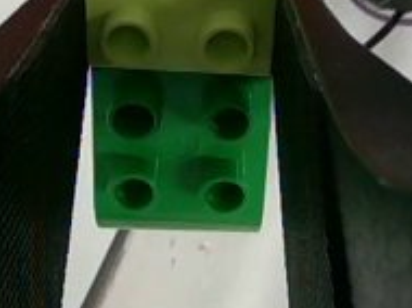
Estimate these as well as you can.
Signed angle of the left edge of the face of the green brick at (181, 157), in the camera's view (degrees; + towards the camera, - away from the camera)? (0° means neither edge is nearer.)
3
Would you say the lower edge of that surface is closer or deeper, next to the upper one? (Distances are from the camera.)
deeper
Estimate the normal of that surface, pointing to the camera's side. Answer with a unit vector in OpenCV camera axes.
[0.06, 0.61, -0.79]
